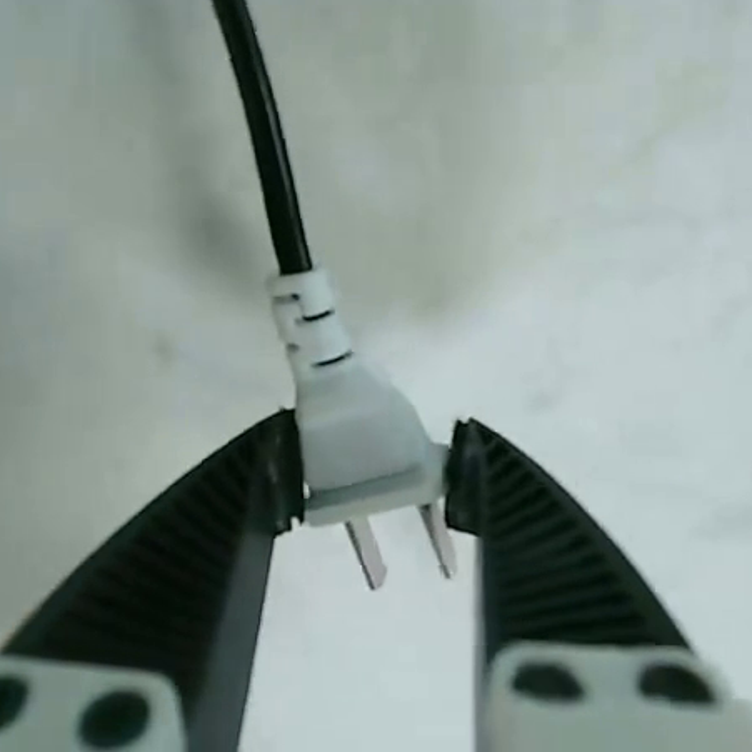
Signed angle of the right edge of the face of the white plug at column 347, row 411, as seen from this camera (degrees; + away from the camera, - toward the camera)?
0

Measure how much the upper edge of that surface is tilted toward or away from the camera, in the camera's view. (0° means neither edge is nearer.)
toward by 19°

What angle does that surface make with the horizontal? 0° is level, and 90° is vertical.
13°

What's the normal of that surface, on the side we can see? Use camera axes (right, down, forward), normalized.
[0.03, 0.28, -0.96]

